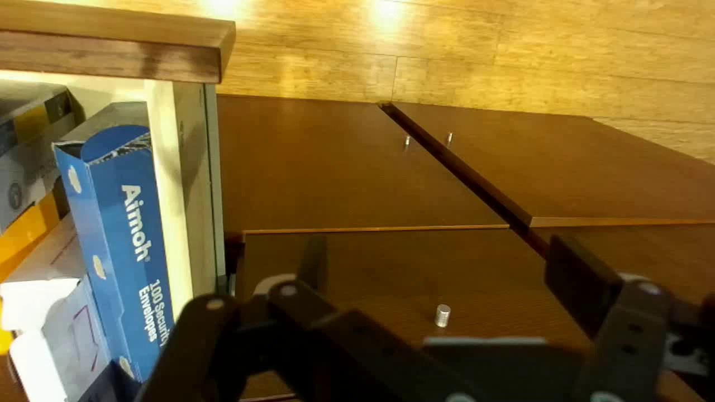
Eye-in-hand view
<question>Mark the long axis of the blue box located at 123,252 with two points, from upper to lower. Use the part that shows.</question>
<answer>102,126 and 145,380</answer>
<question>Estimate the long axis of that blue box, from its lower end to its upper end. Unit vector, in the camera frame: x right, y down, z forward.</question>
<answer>[0.08, -0.91, -0.40]</answer>
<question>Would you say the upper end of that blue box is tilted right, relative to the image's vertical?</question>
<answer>no</answer>
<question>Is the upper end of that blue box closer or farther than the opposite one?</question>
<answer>closer</answer>
